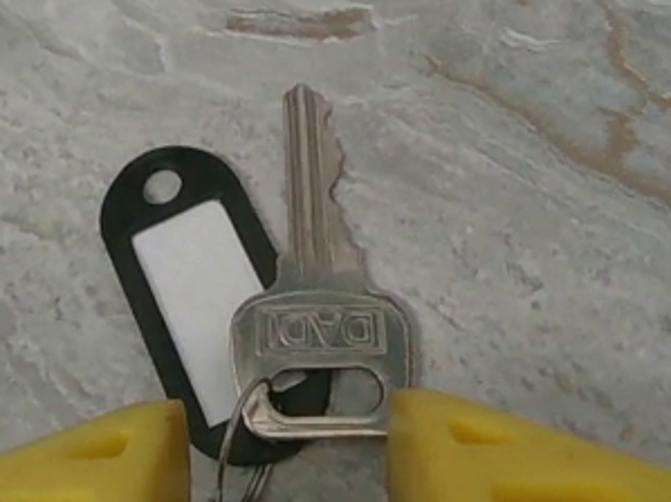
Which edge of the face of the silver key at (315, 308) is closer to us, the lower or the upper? The lower edge
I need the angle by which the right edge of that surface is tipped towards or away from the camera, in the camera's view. 5 degrees towards the camera
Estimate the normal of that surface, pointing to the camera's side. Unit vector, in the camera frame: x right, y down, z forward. x=-0.06, y=-0.33, z=-0.94
